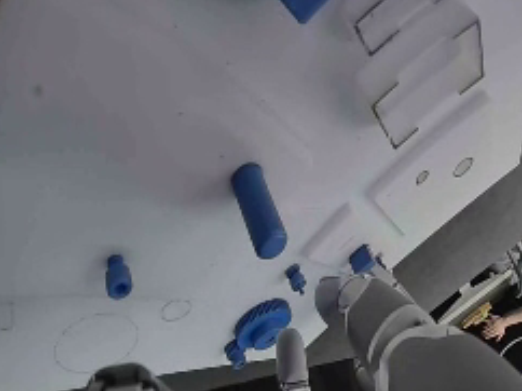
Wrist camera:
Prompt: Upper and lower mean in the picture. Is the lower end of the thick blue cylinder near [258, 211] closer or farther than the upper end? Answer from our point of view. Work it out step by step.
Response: Ends: lower [275, 255]; upper [241, 166]
Axis, upper to lower (right, down, forward): x=0.34, y=0.69, z=-0.63
Result: Closer

